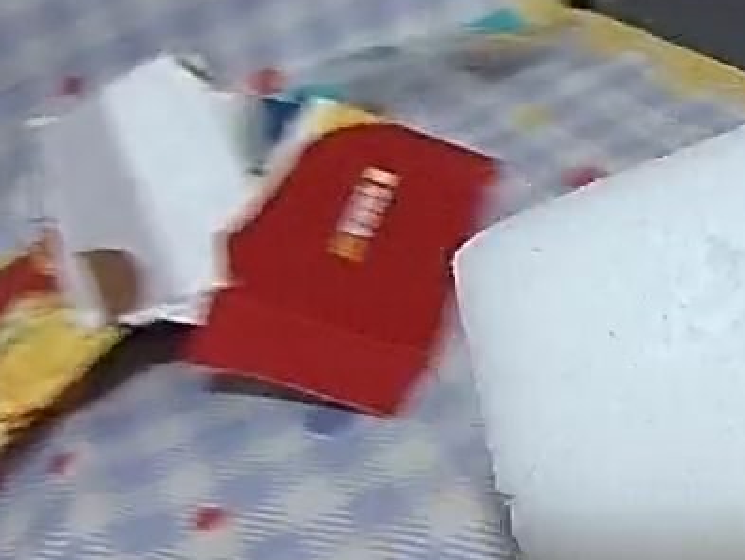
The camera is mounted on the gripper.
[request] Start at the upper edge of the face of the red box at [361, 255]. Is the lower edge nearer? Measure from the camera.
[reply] yep
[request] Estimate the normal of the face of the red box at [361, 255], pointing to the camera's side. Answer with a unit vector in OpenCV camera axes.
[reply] x=0.20, y=-0.75, z=-0.63
